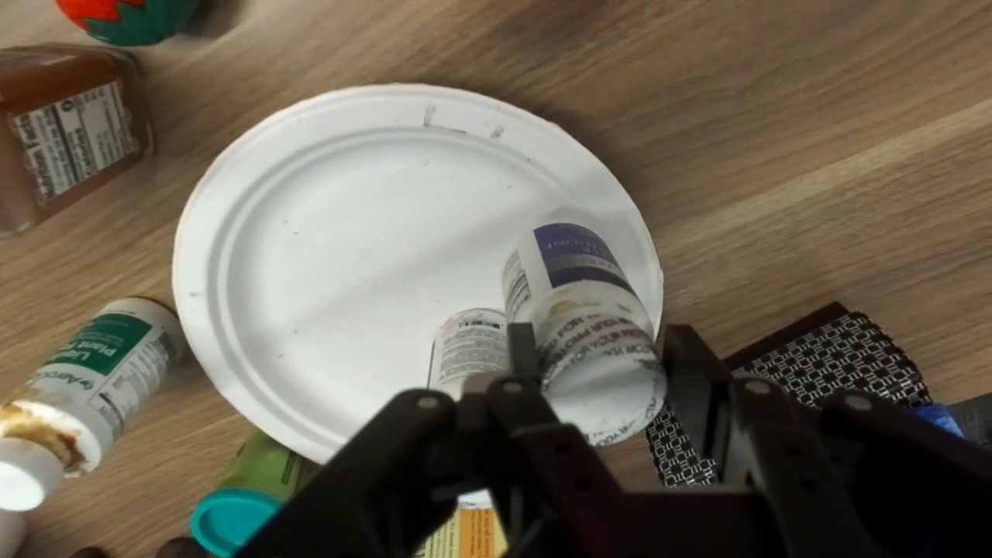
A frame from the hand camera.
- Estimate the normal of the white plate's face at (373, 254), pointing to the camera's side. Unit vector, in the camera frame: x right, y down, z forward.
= x=0.01, y=0.52, z=-0.86
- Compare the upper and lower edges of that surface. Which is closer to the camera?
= Upper
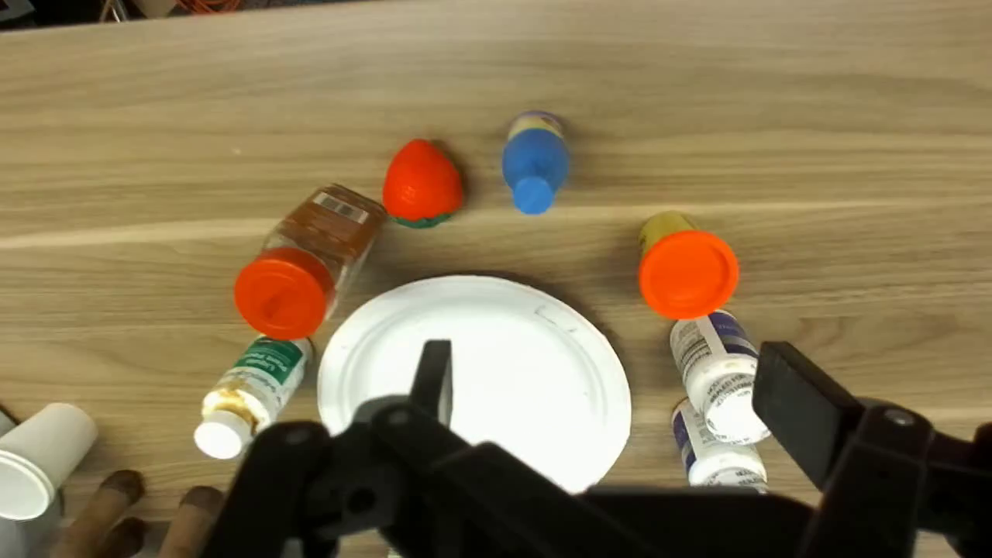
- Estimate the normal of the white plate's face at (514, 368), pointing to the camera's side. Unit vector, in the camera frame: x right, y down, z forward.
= x=-0.09, y=0.45, z=-0.89
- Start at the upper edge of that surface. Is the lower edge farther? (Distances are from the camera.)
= Yep
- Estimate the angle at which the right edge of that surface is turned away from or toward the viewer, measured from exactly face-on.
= 5 deg toward
